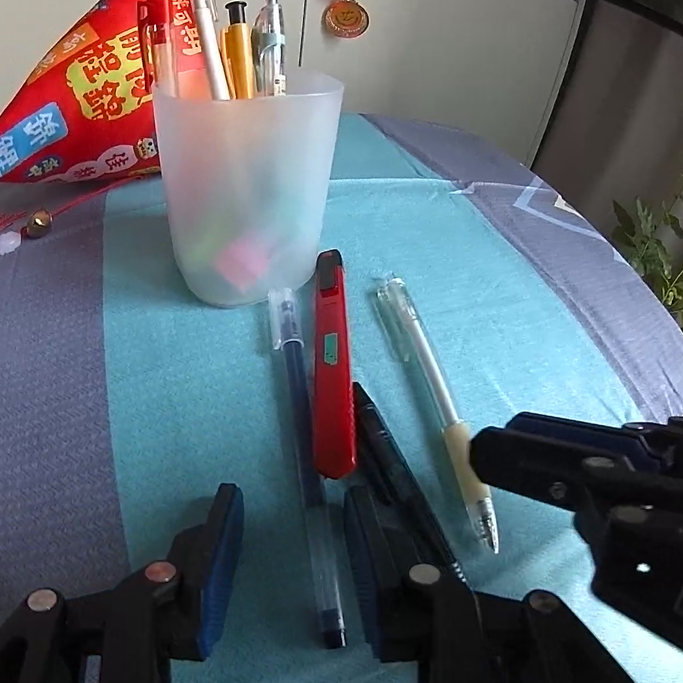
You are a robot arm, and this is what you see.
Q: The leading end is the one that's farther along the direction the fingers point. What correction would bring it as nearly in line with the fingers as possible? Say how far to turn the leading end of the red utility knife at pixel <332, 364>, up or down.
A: Turn it 38 deg down.
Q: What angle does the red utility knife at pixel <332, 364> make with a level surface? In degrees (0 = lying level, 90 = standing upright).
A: 4 deg.
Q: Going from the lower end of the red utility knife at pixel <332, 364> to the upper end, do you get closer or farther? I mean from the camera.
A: Farther.
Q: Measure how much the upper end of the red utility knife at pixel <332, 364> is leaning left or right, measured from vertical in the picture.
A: 1 deg left.
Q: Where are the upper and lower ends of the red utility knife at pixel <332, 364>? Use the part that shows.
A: <328, 249> and <334, 479>
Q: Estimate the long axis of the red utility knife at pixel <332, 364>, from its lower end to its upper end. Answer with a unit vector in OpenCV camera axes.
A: [-0.03, -0.71, 0.70]
